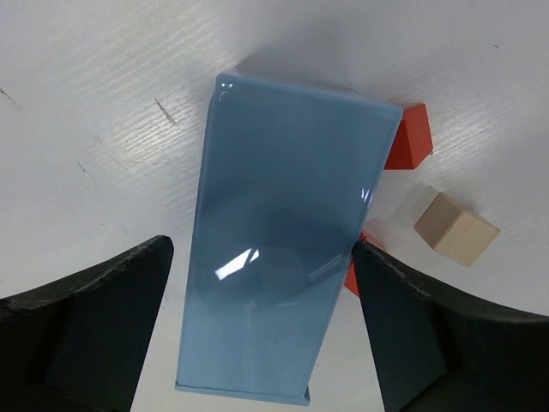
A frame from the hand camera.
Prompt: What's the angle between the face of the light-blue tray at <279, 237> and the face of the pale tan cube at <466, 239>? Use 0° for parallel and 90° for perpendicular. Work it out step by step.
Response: Normal (right, down, forward): x=0.01, y=0.38, z=-0.92
Other normal: x=0.00, y=0.40, z=-0.92
Result: 1°

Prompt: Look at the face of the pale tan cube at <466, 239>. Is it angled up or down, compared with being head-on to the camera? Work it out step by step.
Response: Normal (right, down, forward): x=0.00, y=0.40, z=-0.92
Result: down

